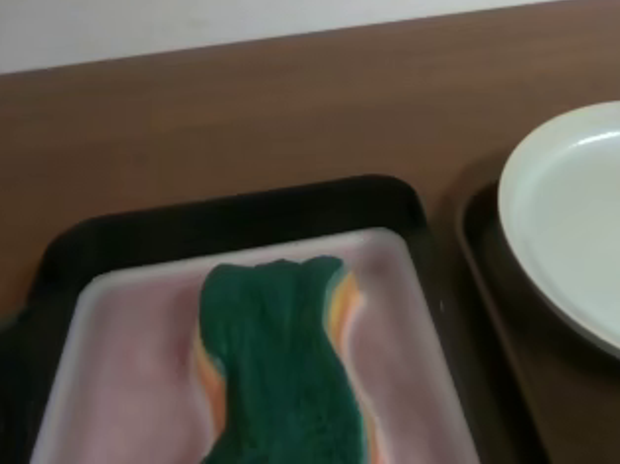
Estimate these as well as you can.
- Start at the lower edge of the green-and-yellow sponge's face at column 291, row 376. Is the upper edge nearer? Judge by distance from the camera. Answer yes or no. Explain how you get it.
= Normal (right, down, forward): x=-0.09, y=-0.77, z=-0.63
Result: no
